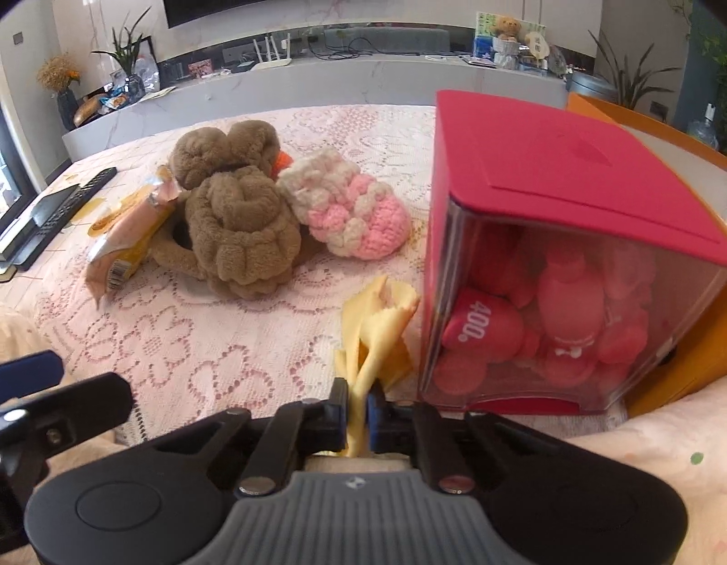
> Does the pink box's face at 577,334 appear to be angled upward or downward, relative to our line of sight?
down
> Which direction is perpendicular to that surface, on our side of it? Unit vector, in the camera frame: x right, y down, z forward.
[-0.19, 0.67, -0.72]
